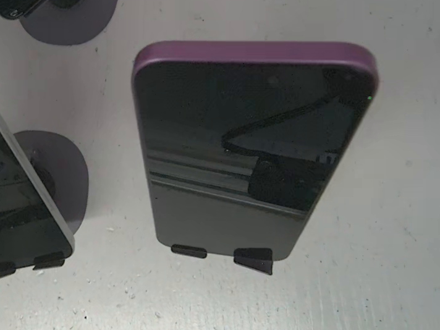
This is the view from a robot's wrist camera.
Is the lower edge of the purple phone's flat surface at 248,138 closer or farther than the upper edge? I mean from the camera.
Farther
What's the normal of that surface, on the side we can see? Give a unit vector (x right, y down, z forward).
x=-0.03, y=0.84, z=-0.54
